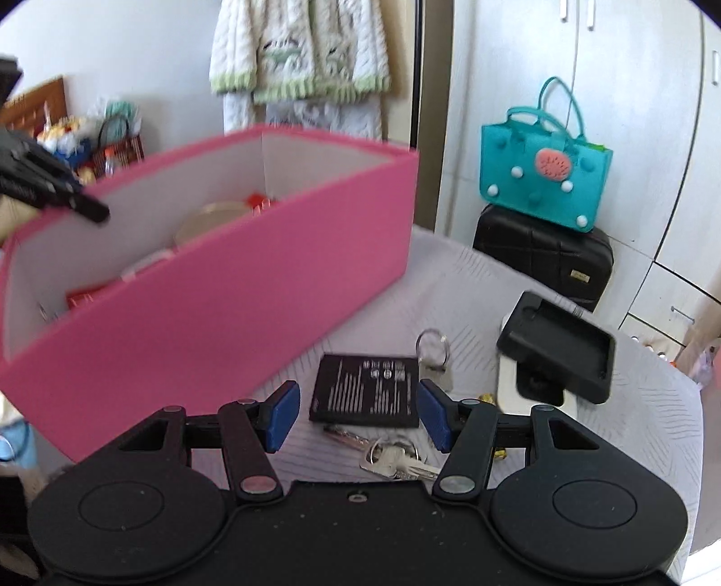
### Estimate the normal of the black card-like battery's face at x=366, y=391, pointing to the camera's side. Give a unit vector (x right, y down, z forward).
x=0.00, y=-0.77, z=-0.63

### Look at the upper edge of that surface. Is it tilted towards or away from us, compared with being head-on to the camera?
Away from us.

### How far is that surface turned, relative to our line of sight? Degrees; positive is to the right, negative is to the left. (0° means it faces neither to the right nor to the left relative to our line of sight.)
1

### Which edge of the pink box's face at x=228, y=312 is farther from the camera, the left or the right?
The right edge.

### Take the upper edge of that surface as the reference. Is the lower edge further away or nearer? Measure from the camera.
Further away.

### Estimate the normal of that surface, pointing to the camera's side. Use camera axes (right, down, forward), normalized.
x=0.77, y=0.41, z=-0.49

